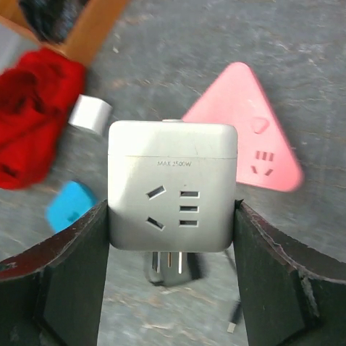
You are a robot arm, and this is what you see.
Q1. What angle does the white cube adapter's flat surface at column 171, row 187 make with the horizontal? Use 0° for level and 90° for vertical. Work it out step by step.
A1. Normal (right, down, forward): (0.01, 0.10, -0.99)
Up: (-0.42, -0.23, -0.88)
Result: 32 deg

